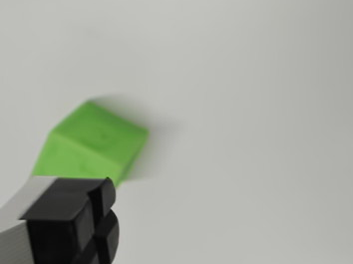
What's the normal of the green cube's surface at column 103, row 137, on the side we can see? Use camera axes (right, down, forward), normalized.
x=0.39, y=-0.75, z=-0.53
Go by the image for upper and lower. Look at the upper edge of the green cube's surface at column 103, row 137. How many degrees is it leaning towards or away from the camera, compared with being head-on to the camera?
52° away
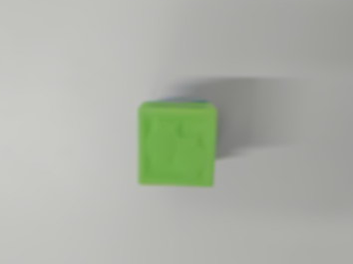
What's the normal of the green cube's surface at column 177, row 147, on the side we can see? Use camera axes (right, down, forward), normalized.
x=0.05, y=0.11, z=-0.99
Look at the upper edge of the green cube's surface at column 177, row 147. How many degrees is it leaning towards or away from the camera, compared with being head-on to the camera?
8° towards
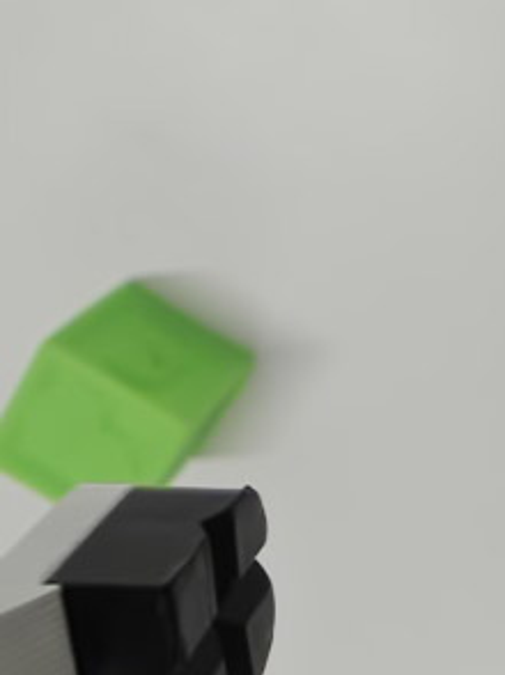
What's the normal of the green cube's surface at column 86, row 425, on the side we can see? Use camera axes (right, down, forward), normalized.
x=-0.39, y=0.42, z=-0.82
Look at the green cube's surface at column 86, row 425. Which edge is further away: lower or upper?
Lower
